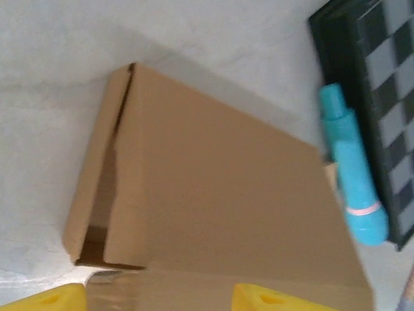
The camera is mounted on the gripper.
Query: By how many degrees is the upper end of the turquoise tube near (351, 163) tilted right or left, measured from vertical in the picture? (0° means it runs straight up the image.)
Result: left by 16°
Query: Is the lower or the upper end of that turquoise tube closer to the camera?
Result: the upper end
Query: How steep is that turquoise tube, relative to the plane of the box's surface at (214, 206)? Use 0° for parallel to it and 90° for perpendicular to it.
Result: 22°
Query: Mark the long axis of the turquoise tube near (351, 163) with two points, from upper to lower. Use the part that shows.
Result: (328, 84) and (374, 245)
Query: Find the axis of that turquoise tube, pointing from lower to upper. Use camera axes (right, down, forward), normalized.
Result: (-0.42, -0.82, -0.39)
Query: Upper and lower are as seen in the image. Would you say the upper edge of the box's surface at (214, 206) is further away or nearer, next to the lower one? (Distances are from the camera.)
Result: further away
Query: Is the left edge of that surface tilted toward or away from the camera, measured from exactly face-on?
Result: toward the camera
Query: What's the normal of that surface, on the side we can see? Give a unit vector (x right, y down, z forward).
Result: (0.63, -0.50, -0.59)
